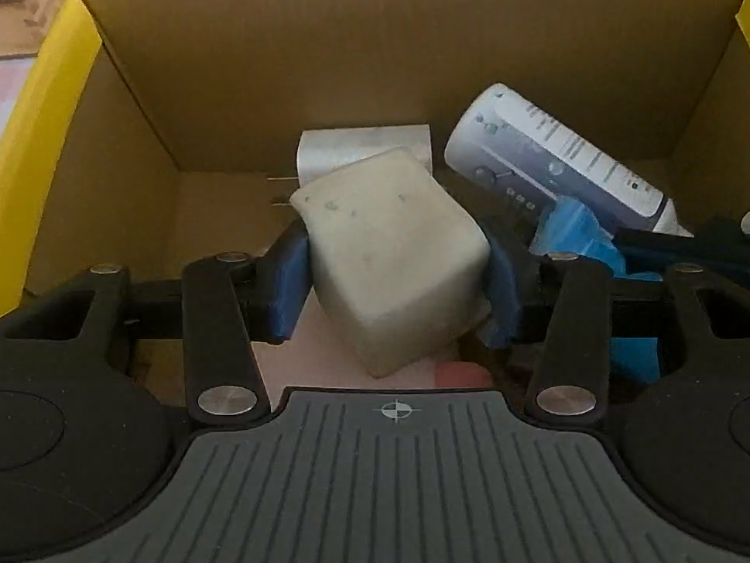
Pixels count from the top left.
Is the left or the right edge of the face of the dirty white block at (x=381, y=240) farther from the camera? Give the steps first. Normal (right, down, forward): x=-0.17, y=-0.45, z=-0.88
Result: left
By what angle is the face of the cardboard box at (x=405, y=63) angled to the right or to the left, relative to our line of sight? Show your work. Normal (right, down, forward): x=-0.05, y=0.93, z=-0.38
Result: left by 2°
